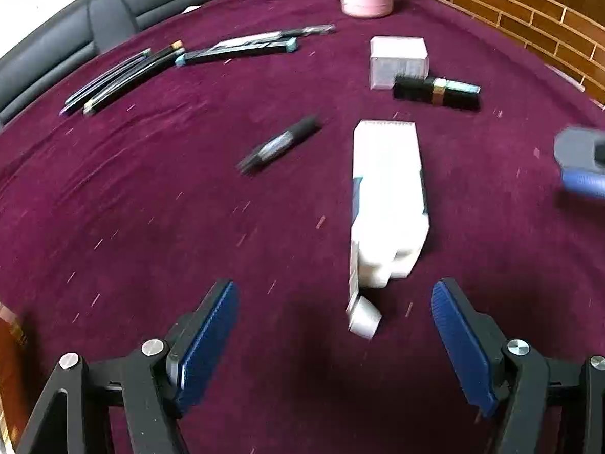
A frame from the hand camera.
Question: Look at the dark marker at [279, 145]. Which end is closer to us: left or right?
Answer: left

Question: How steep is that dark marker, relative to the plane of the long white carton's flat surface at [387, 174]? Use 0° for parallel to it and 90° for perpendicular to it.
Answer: 1 degree

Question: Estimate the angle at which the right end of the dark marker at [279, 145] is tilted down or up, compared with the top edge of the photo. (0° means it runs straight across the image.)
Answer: 34 degrees up

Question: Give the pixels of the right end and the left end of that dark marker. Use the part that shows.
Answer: [318, 120] and [240, 171]

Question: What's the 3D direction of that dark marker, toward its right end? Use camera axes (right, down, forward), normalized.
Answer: (0.76, -0.61, 0.23)

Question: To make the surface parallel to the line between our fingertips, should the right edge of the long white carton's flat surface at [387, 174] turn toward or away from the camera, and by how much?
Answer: turn it 6 degrees away from the camera

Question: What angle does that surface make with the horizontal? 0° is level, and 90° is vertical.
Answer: 1 degree

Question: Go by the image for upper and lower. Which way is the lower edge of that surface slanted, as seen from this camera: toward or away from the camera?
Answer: toward

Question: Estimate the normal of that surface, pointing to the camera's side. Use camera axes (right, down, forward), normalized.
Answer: (-0.17, -0.51, -0.84)

